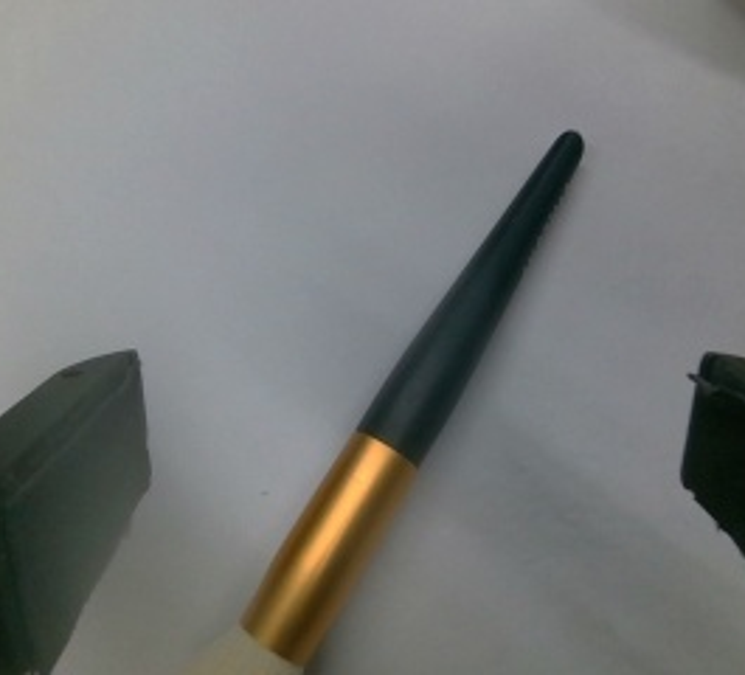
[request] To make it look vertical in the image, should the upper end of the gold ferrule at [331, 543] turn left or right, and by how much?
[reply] Turn it left by 29 degrees.
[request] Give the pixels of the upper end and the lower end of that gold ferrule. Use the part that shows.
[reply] [386, 446] and [271, 650]
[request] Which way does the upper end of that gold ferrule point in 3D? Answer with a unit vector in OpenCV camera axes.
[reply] x=0.49, y=-0.80, z=0.35
